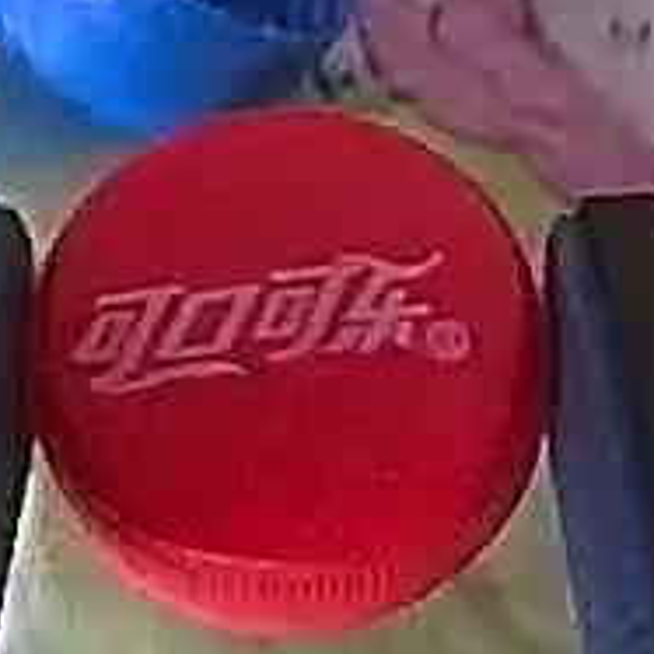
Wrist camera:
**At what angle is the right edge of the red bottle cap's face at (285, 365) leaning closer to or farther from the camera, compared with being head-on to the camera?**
Closer by 4°.

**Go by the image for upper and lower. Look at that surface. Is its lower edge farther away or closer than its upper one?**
Closer.

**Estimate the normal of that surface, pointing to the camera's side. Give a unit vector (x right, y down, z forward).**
(-0.04, -0.36, -0.93)

